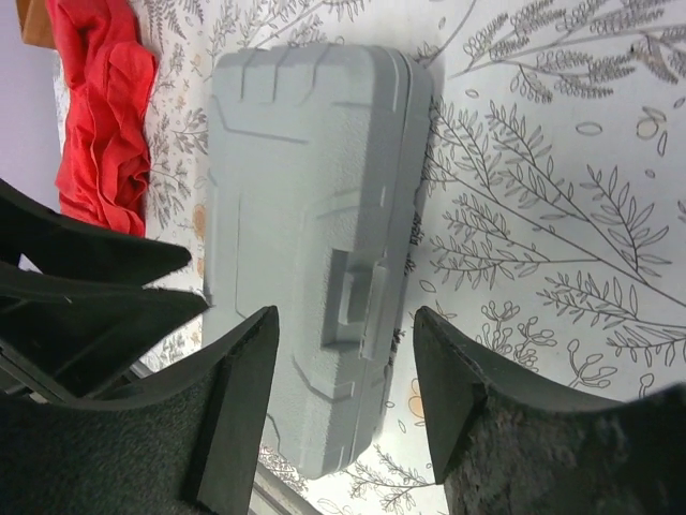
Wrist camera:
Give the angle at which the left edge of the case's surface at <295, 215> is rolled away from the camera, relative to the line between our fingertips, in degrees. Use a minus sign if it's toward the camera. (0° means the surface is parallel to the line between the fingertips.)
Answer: 44
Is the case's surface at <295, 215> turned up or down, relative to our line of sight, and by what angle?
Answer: 4 degrees down.
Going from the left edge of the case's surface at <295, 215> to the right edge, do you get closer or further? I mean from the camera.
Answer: Closer.
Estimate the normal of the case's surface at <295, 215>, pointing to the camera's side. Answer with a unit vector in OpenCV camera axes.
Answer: (-0.71, 0.11, -0.70)
